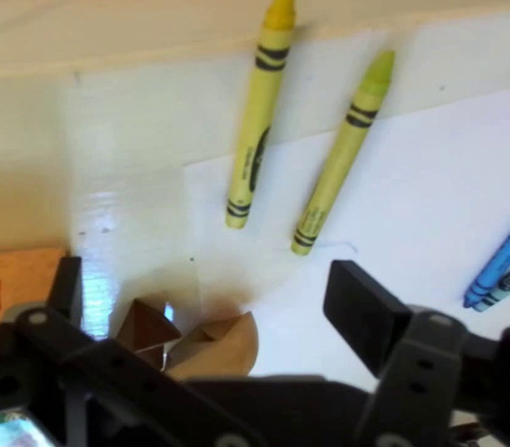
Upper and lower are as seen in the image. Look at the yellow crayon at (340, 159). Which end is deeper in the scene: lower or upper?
Lower

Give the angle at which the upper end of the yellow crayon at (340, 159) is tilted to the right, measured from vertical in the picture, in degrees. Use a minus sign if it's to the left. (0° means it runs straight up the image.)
25

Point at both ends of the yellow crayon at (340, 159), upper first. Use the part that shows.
(390, 51) and (297, 254)

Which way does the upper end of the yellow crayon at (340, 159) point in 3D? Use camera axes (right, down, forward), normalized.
x=0.22, y=-0.69, z=-0.69

